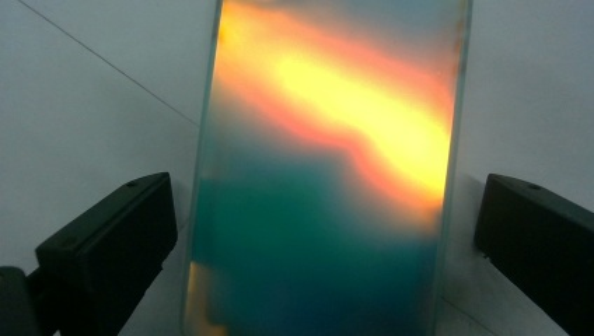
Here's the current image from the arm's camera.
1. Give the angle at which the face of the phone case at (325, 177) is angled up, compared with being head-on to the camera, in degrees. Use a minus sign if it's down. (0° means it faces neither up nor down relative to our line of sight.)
0
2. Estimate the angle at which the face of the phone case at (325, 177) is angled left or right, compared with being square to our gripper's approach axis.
Left by 4°.
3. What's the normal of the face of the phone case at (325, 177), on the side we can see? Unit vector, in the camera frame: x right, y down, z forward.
[-0.06, -0.03, -1.00]
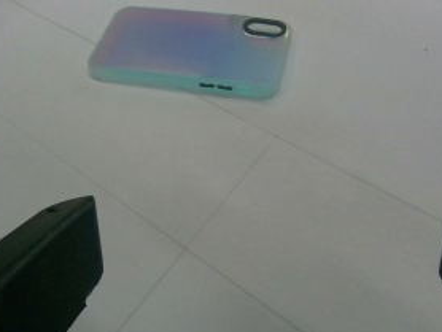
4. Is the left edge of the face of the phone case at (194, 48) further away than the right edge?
Yes.
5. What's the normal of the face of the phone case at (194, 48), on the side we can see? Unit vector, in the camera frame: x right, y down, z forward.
[-0.10, -0.53, -0.84]
